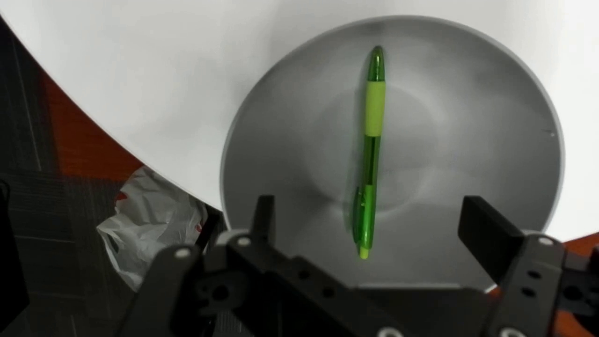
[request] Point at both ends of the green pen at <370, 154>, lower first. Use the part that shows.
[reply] <360, 258> and <380, 46>
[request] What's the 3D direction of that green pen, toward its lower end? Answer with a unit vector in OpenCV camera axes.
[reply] [0.00, 0.92, 0.40]
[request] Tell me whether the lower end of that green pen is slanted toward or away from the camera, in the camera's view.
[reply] away
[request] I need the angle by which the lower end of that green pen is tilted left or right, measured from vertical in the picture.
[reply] 5 degrees left
